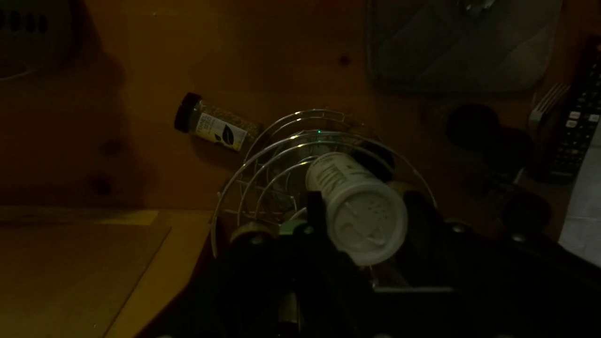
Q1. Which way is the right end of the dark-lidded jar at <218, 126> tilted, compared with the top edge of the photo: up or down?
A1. Down.

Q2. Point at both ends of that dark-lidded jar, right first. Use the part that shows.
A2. <256, 143> and <178, 108>

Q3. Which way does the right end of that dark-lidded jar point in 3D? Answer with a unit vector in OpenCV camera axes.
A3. [0.91, 0.40, 0.14]

